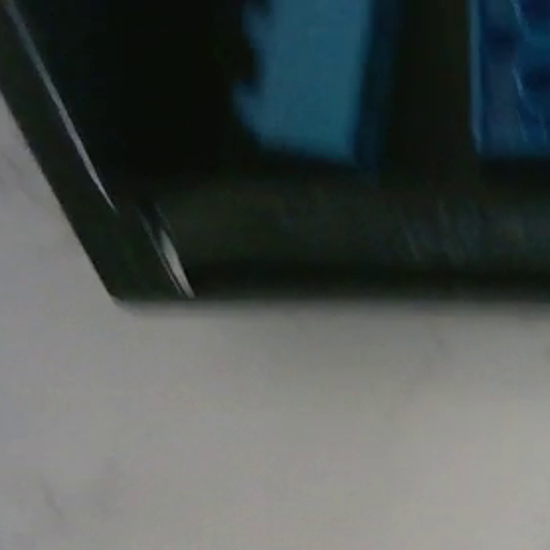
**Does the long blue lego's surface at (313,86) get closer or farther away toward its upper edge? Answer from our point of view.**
Farther away.

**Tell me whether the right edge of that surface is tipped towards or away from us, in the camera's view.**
Towards us.

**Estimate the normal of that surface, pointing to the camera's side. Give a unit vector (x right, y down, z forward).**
x=-0.30, y=-0.20, z=-0.93

